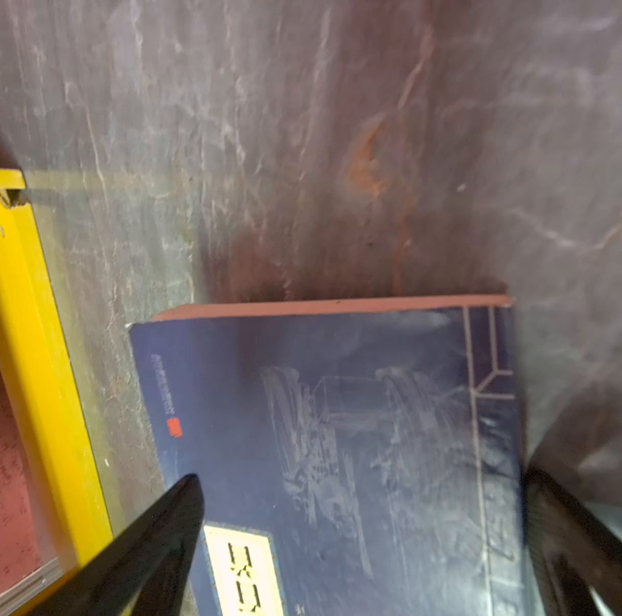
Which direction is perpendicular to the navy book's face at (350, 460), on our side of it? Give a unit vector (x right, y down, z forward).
(-0.50, 0.24, -0.83)
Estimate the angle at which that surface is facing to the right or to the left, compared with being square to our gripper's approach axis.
24 degrees left
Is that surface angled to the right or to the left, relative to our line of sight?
left
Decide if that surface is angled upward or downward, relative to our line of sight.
down
